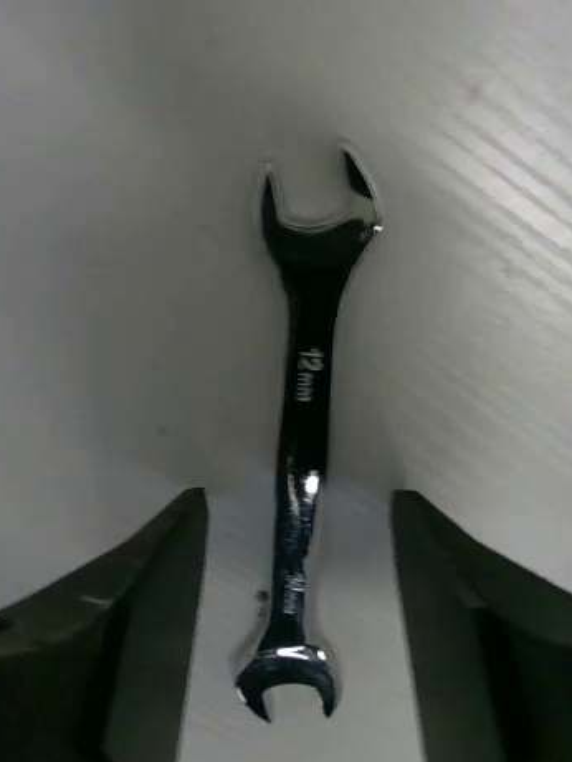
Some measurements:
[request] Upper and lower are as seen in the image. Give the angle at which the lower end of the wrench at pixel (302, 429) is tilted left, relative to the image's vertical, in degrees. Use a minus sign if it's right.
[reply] 5
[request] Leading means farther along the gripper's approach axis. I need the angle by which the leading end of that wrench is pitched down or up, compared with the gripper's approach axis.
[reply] 67° up
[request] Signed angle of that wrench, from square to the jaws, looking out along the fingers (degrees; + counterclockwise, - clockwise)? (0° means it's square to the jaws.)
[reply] -5
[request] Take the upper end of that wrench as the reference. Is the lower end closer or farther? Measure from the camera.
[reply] farther
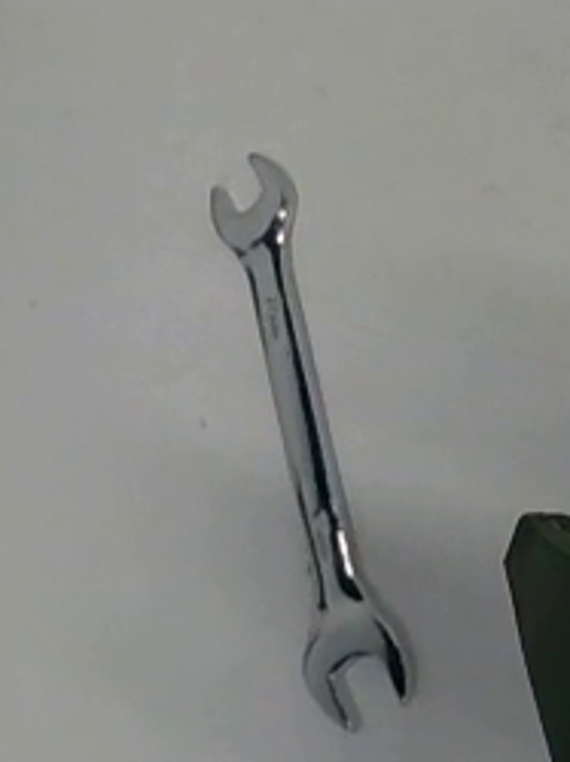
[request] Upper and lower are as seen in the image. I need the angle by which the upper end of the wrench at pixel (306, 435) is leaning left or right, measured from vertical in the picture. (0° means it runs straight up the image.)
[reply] 13° left
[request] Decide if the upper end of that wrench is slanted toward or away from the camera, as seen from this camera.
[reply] away
